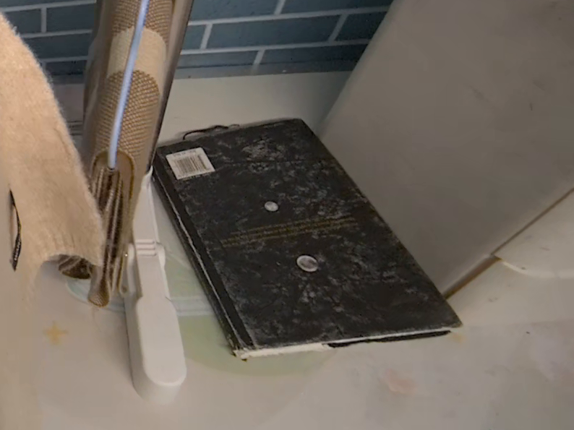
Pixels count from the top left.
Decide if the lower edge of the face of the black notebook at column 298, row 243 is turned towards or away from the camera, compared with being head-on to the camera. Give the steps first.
Normal (right, down, forward): [0.31, -0.57, -0.76]
Result: Towards
